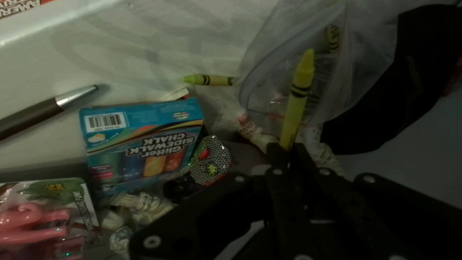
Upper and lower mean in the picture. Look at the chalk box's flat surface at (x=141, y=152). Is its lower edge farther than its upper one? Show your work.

Normal (right, down, forward): x=0.42, y=0.76, z=-0.49
Result: Yes

